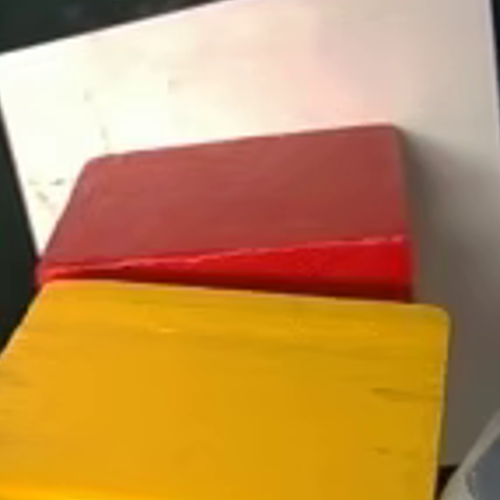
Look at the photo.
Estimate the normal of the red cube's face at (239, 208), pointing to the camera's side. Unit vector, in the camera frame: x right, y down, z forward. [-0.09, -0.93, -0.35]
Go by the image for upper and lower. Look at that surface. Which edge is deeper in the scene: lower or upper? upper
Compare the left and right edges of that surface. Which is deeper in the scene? left
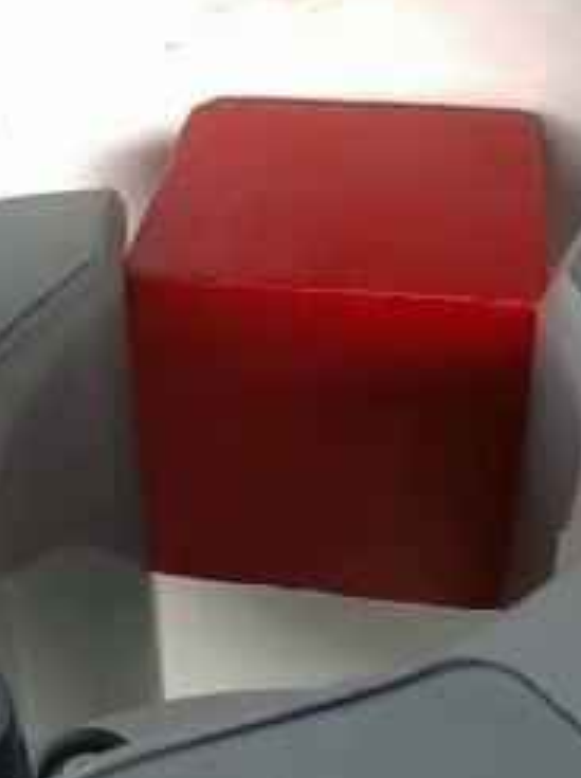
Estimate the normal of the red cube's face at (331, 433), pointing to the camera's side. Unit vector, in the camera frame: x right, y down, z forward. [-0.13, 0.52, -0.84]
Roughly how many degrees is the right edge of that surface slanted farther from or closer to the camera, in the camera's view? 7 degrees closer
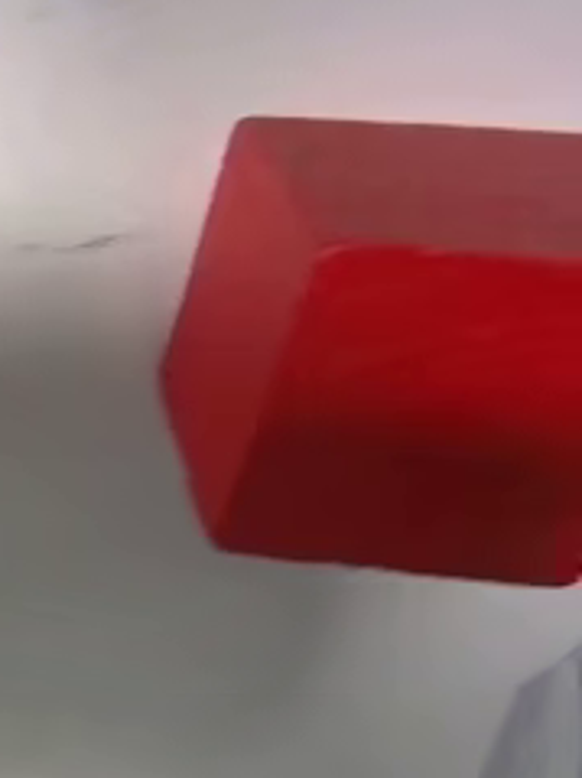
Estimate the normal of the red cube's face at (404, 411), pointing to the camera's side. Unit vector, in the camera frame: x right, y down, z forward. [0.14, 0.51, -0.85]
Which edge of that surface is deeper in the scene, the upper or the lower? lower
